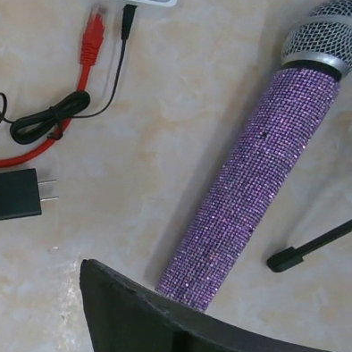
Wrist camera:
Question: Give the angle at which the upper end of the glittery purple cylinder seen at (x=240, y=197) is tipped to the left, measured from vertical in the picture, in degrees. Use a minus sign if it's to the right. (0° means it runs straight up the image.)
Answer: -30

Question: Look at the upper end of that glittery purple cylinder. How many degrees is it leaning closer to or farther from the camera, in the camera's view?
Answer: farther from the camera by 12 deg

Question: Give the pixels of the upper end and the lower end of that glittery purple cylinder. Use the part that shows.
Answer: (x=314, y=70) and (x=179, y=303)

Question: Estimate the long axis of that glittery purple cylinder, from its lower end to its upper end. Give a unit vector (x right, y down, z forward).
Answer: (0.42, -0.89, 0.18)

